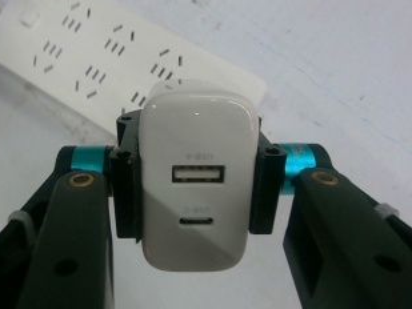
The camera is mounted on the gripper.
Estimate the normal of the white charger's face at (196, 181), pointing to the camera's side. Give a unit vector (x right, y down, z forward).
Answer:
[0.12, 0.29, -0.95]
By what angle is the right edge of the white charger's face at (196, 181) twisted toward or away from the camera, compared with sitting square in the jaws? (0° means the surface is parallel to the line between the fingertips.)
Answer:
toward by 2°
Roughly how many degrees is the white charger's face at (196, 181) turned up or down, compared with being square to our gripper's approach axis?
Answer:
up by 2°
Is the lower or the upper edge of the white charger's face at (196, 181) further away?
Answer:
lower
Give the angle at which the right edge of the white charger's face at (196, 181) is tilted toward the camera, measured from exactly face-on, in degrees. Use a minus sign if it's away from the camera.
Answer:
-5
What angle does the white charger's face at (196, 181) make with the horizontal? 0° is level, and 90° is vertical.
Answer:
28°
